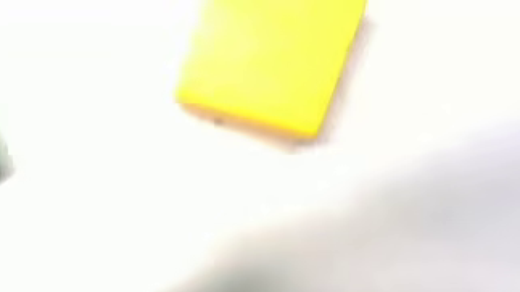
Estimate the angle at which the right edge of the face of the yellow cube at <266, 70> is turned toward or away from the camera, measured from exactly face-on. 4 degrees away from the camera
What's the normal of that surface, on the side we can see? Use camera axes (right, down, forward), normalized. x=0.06, y=0.05, z=-1.00
